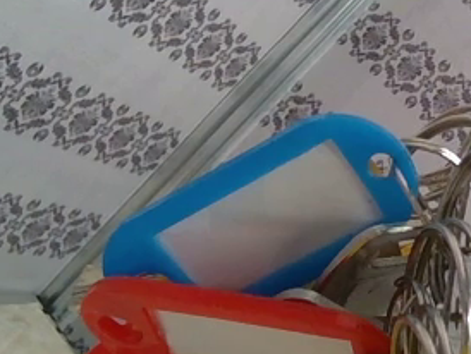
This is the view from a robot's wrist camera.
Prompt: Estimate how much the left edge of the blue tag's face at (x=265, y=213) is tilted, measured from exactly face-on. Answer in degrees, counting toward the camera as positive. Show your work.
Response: Normal (right, down, forward): [-0.29, 0.15, -0.95]
Result: -14

